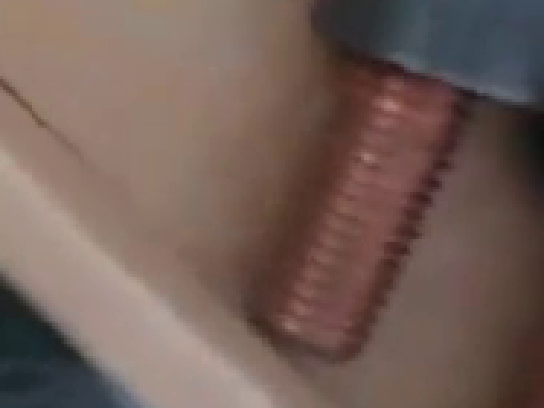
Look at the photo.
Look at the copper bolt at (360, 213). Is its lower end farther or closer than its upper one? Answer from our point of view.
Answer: farther
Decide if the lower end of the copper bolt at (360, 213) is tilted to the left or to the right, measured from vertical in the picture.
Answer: to the left
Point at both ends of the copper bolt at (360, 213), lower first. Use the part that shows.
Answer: (303, 355) and (417, 72)
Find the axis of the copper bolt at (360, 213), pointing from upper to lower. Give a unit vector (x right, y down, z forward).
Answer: (-0.36, 0.89, 0.26)
